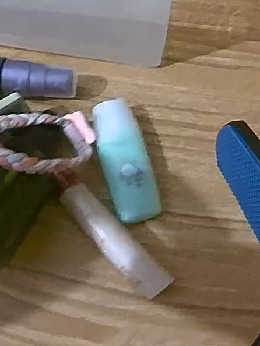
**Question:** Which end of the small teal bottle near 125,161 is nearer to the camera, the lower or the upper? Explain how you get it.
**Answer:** Ends: lower 140,222; upper 109,100
Axis, upper to lower (right, down, forward): [0.23, 0.89, -0.38]
Result: Lower

